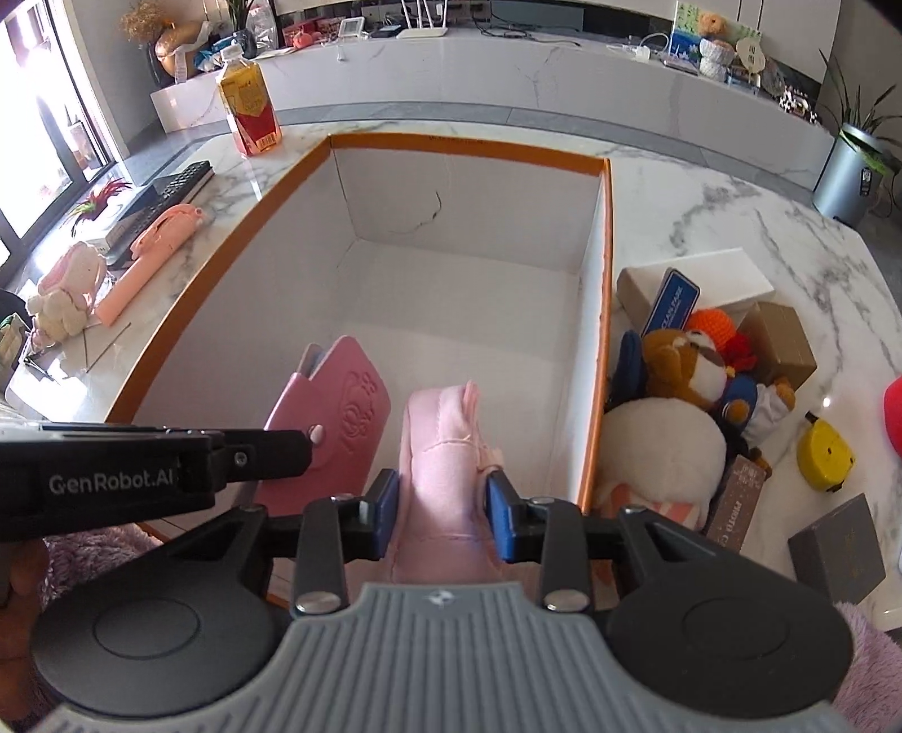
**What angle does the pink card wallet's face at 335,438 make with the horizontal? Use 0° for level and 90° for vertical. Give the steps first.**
Normal (right, down, forward): [0.92, -0.03, -0.40]
Up: [-0.04, -0.57, -0.82]
Result: 72 degrees

